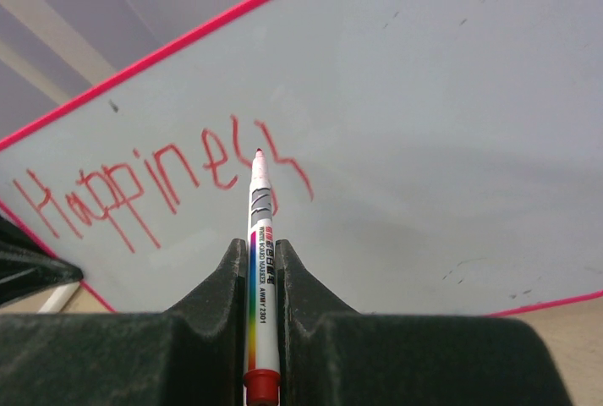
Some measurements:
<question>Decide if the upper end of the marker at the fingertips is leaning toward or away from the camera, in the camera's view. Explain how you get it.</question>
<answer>Ends: upper (259, 149); lower (264, 405)
Axis, lower to upper (right, down, forward): x=-0.10, y=-0.56, z=0.82
Result: away</answer>
